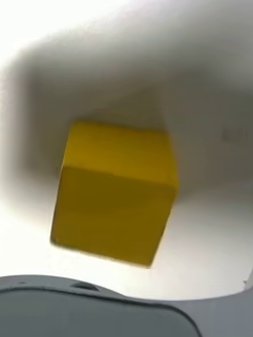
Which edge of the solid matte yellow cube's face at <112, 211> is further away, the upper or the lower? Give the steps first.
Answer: Normal (right, down, forward): x=0.02, y=0.47, z=-0.88
Result: Lower
